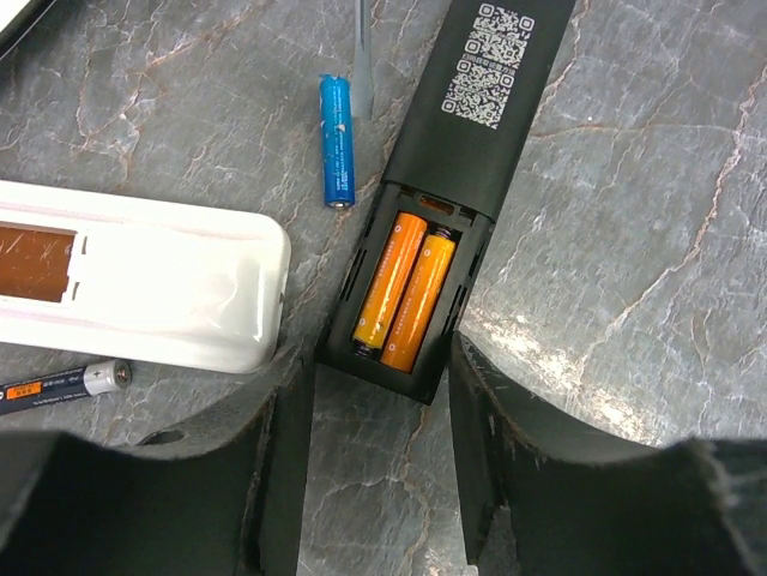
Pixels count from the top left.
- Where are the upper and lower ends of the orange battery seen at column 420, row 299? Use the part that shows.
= column 445, row 230 and column 396, row 368
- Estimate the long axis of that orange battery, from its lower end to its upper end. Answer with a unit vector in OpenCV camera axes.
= [0.34, -0.94, 0.08]
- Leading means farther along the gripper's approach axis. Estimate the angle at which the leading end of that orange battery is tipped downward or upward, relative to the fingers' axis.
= up by 36 deg
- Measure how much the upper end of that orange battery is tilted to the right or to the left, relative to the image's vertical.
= right by 20 deg
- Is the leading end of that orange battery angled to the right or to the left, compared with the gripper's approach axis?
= right
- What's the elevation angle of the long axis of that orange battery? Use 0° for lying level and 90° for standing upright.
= 2 deg
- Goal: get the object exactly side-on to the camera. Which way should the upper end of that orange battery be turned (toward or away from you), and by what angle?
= turn it toward me by 5 deg
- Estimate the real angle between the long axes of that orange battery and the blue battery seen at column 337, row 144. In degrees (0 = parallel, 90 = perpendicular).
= 24 deg
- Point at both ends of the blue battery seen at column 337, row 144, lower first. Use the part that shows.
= column 341, row 208 and column 333, row 74
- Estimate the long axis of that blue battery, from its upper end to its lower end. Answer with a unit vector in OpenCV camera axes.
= [0.07, 0.99, -0.11]
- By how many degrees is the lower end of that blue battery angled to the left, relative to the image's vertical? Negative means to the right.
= -3
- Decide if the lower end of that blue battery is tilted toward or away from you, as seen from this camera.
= toward
